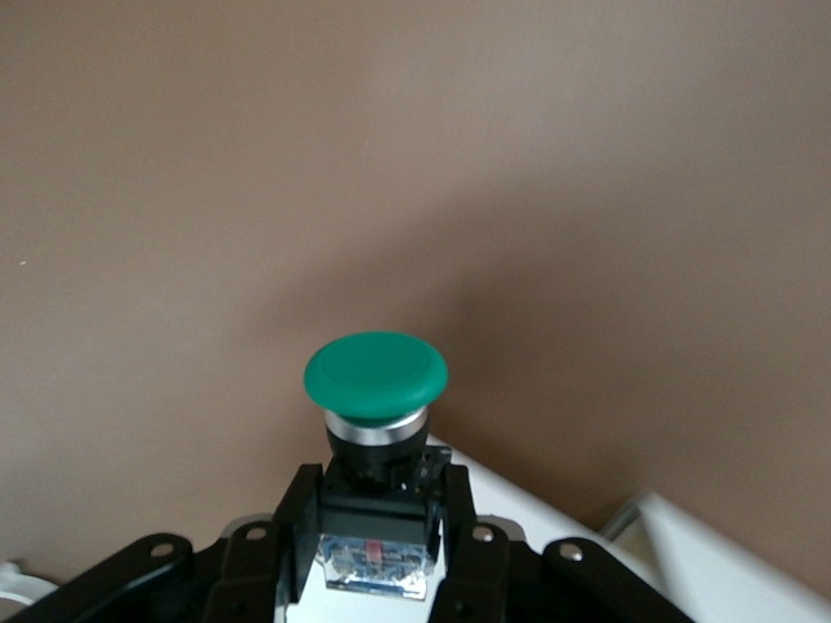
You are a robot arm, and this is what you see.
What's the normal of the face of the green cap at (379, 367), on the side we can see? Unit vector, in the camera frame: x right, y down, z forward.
x=0.01, y=-0.82, z=-0.57
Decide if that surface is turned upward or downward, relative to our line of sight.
upward
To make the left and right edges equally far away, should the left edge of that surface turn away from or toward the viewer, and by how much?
turn it 3 degrees toward the viewer
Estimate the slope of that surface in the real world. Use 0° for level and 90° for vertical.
73 degrees
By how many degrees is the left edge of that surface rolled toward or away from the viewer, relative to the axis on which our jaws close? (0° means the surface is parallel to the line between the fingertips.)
1 degree toward the viewer
